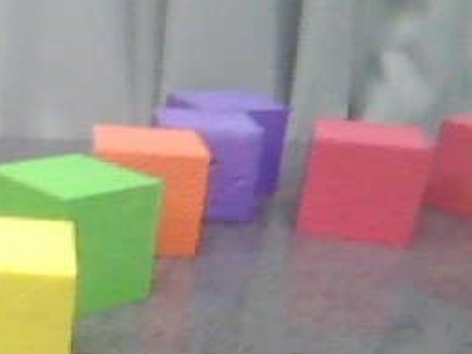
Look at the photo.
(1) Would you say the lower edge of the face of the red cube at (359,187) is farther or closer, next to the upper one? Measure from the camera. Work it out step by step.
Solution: Normal (right, down, forward): x=-0.06, y=0.26, z=-0.96
Result: Farther
